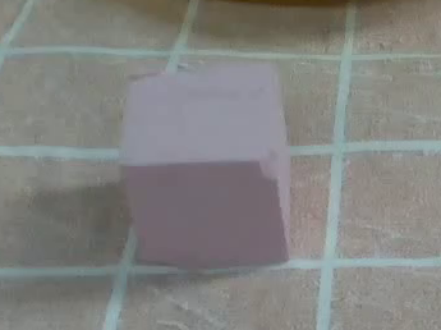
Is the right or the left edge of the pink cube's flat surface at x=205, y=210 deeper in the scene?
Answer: Left
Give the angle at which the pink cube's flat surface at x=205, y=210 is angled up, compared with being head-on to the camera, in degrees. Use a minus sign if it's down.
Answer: -49
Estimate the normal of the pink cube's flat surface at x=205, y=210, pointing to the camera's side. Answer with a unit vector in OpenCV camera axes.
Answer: (-0.14, 0.72, -0.68)
